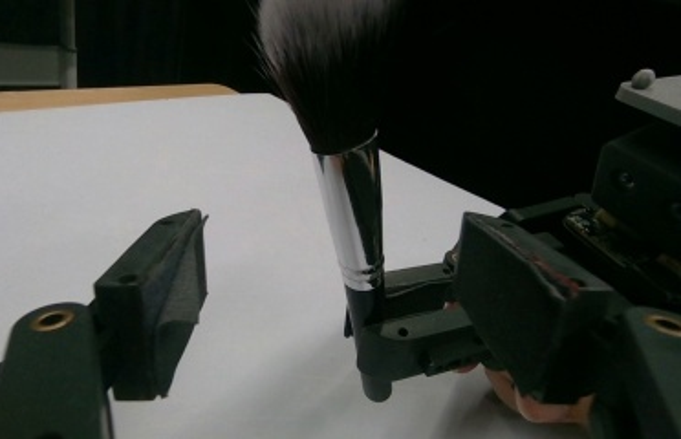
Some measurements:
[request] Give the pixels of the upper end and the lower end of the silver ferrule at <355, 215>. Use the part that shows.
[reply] <344, 140> and <365, 290>
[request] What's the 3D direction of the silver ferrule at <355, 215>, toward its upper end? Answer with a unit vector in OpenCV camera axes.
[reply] [-0.13, -0.77, -0.62]
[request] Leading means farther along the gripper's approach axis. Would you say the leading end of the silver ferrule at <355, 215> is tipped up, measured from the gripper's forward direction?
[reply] no
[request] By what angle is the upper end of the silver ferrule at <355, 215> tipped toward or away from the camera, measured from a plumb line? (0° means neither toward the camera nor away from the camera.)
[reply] toward the camera by 16°
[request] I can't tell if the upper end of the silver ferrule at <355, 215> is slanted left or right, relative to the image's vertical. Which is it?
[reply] left
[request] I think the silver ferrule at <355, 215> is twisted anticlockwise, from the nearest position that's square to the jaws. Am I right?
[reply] yes
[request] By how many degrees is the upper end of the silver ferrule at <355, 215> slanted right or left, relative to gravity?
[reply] left by 24°
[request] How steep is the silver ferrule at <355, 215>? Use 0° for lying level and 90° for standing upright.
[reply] 62°
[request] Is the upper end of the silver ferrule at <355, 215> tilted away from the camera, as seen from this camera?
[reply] no
